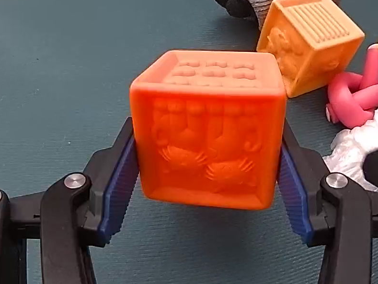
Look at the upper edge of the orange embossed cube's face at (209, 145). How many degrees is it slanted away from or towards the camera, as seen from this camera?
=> towards the camera by 30 deg
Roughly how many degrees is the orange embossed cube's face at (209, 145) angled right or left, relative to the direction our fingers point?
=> left by 7 deg
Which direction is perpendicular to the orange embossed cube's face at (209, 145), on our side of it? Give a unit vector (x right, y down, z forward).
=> (-0.17, 0.49, -0.86)
